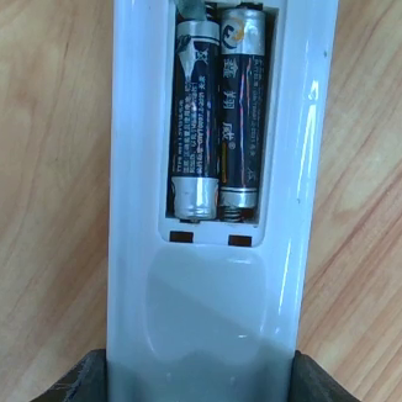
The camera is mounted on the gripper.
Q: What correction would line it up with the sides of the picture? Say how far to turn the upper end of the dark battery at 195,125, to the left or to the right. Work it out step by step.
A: Ends: upper 197,21; lower 193,219
Result: Turn it left by 1°.
